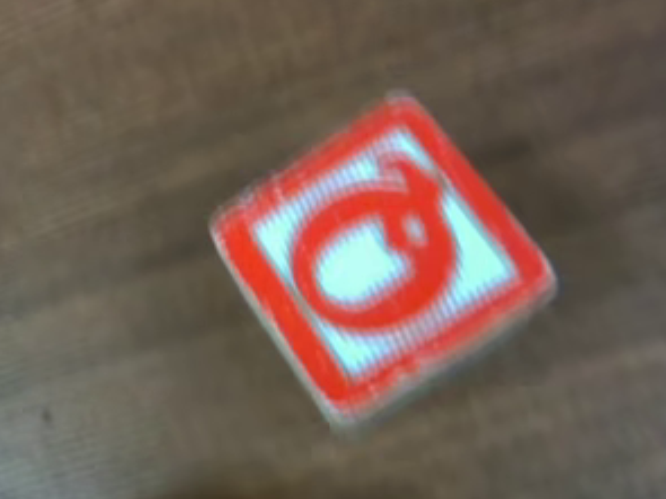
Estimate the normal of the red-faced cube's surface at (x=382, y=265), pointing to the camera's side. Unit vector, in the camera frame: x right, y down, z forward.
x=-0.01, y=-0.28, z=-0.96
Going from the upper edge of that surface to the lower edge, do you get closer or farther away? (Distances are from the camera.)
Closer
